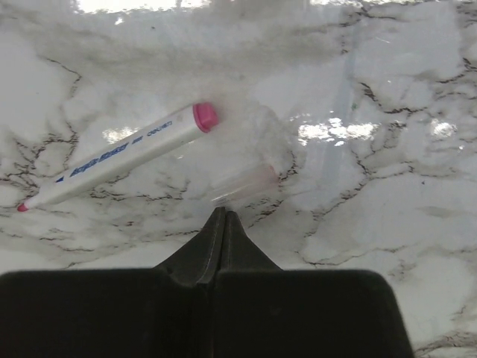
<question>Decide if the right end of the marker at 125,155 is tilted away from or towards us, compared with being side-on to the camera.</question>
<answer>Towards.</answer>
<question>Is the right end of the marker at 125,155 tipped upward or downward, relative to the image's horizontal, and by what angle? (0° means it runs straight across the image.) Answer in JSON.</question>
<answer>{"direction": "up", "degrees": 27}</answer>
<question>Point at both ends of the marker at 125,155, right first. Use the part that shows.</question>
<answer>214,110 and 17,210</answer>
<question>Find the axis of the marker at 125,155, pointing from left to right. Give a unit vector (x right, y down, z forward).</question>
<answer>x=0.89, y=-0.39, z=-0.23</answer>
